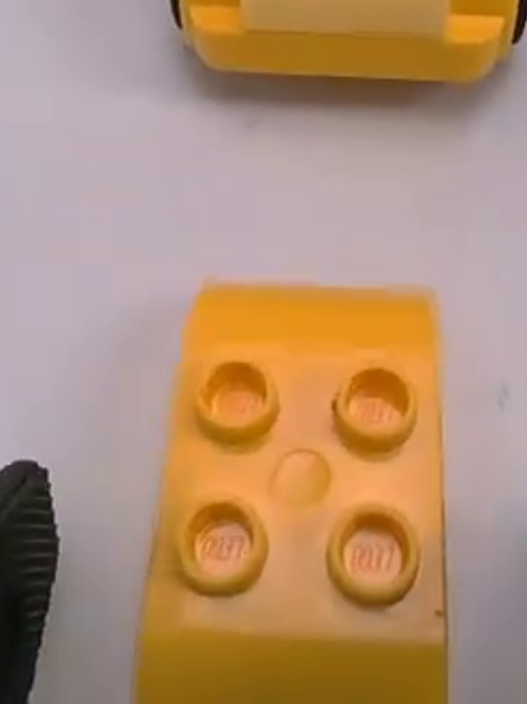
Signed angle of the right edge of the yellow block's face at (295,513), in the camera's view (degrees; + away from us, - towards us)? -3
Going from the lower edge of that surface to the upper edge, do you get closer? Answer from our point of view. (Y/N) N
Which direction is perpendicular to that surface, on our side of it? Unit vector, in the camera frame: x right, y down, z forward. (-0.09, -0.42, -0.90)
